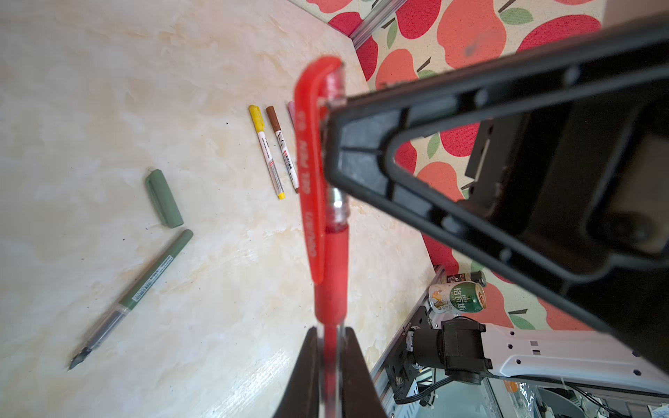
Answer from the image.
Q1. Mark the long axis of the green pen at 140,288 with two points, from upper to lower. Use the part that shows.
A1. 190,230 and 69,369

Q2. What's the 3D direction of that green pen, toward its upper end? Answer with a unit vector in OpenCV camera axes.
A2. (0.31, -0.70, 0.64)

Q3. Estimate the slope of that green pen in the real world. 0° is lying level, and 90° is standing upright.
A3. 0 deg.

